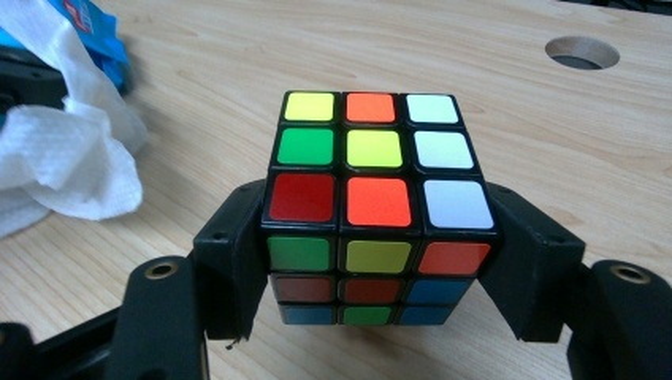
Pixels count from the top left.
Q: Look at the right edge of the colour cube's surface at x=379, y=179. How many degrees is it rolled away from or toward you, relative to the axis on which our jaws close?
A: 2° away from me
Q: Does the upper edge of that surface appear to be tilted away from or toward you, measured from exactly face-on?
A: away from me
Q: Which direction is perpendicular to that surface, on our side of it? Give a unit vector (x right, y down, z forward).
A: [0.04, -0.58, -0.81]
